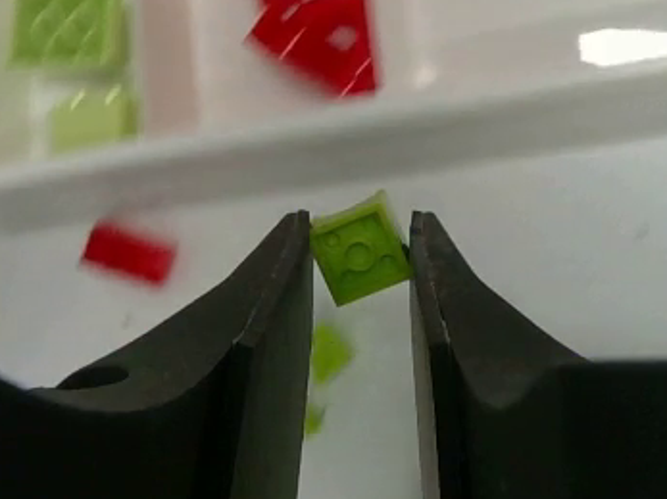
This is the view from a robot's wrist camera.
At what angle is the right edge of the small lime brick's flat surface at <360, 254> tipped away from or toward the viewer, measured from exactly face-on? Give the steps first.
Normal (right, down, forward): [-0.06, 0.19, -0.98]
Result: 2 degrees toward the viewer.

